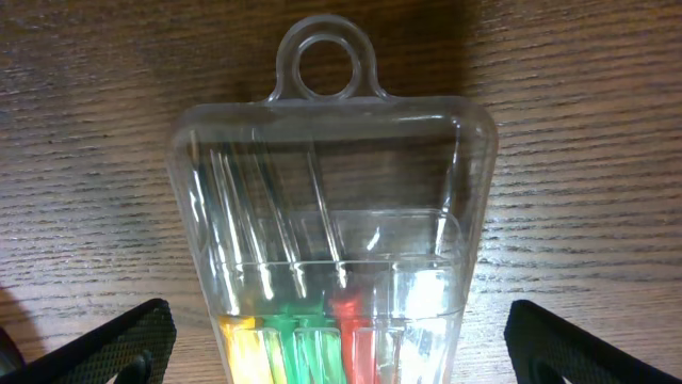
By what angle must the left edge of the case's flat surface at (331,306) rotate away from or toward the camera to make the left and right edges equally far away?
Turn it away from the camera by 6 degrees
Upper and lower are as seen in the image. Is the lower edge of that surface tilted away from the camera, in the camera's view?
Yes
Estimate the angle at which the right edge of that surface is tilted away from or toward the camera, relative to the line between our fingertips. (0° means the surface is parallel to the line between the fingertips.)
Away by 6 degrees
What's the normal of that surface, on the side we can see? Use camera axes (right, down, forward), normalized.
(0.11, 0.20, -0.97)
